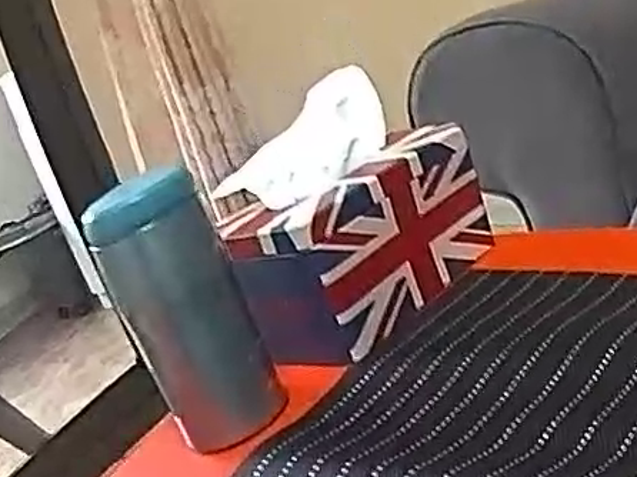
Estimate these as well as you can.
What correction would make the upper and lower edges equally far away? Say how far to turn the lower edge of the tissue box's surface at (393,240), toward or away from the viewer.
turn it 3° away from the viewer
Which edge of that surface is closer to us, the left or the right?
left
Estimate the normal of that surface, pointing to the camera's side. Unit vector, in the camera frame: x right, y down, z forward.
x=0.68, y=-0.05, z=-0.73
